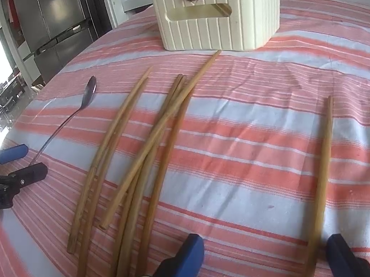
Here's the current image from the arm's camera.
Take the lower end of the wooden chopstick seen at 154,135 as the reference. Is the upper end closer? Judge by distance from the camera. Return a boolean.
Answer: false
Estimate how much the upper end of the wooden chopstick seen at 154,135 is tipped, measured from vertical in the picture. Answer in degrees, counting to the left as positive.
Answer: -33
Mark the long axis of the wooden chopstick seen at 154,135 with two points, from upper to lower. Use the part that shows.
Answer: 220,50 and 103,229
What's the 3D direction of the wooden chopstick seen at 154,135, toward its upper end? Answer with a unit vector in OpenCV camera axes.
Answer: (0.42, -0.73, 0.54)
